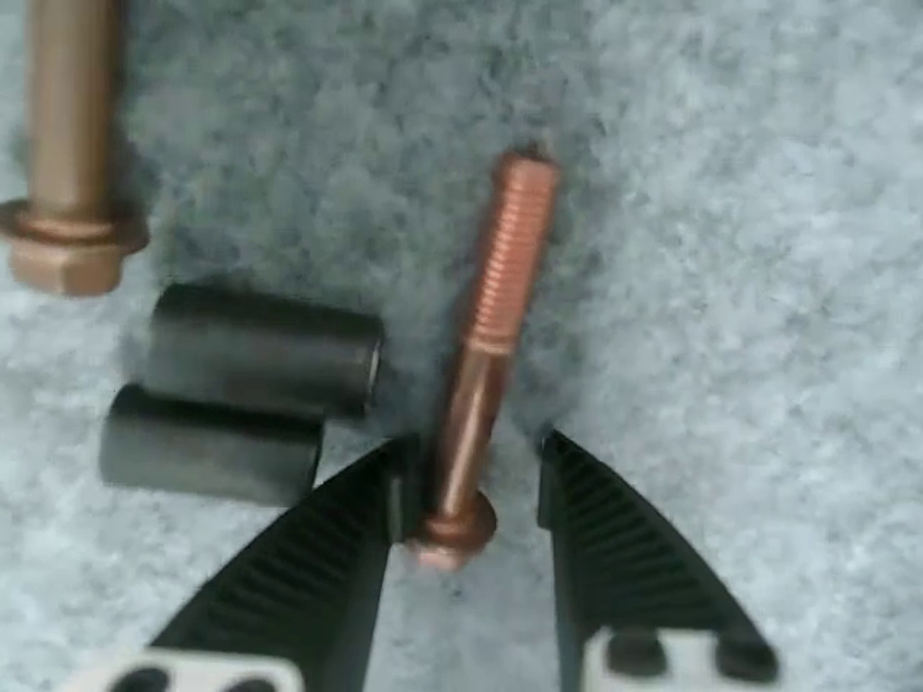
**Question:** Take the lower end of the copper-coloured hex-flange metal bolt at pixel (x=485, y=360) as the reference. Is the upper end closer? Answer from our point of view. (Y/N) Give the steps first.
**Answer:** Ends: upper (x=531, y=155); lower (x=438, y=567)
Axis, lower to upper (right, down, forward): [0.20, -0.93, -0.32]
Result: Y

